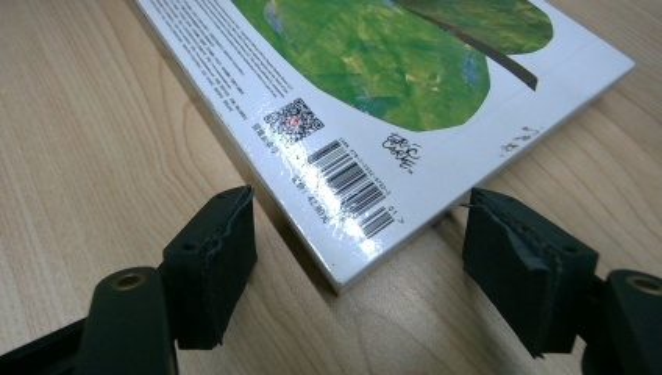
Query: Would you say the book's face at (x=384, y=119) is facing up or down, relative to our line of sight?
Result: up
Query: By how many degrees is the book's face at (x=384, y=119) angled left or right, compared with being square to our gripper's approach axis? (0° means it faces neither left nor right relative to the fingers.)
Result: left by 4 degrees
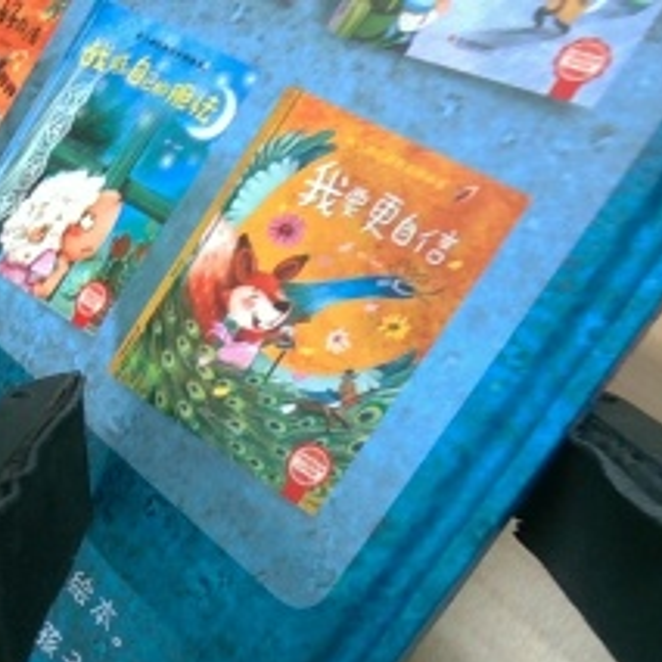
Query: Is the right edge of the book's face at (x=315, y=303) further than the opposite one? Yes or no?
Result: no
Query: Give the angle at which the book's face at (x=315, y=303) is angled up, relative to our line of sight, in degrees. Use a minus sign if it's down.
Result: 14
